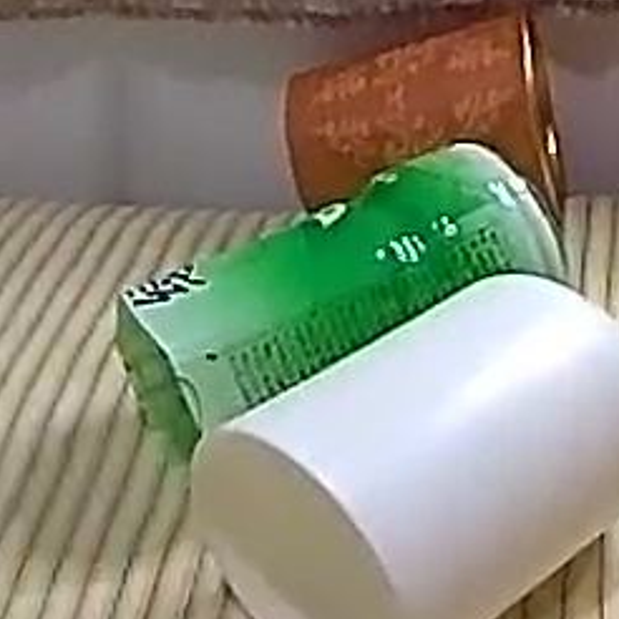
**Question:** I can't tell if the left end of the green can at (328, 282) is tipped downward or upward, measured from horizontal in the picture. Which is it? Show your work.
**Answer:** Ends: left (127, 385); right (527, 173)
Result: down

